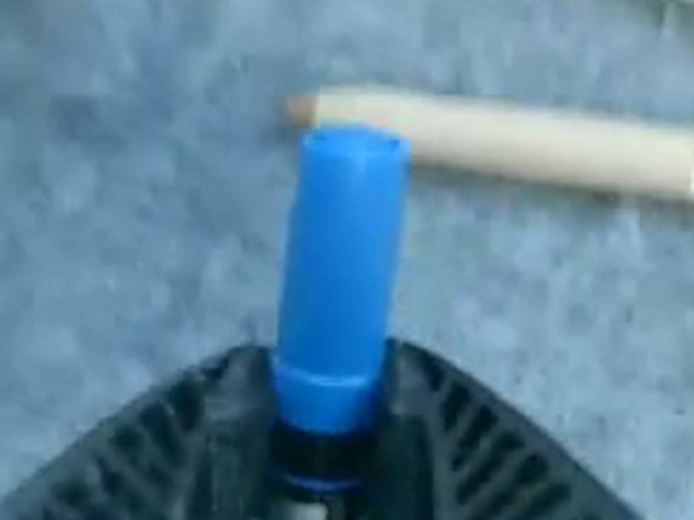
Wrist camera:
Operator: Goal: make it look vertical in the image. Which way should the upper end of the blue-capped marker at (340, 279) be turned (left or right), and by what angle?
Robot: Turn it left by 8 deg
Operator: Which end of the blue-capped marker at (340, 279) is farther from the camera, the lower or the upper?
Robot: Lower
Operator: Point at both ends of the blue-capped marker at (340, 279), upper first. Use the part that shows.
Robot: (361, 127) and (318, 436)
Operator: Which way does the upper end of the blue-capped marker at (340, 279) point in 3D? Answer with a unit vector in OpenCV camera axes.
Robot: x=0.13, y=-0.97, z=-0.19
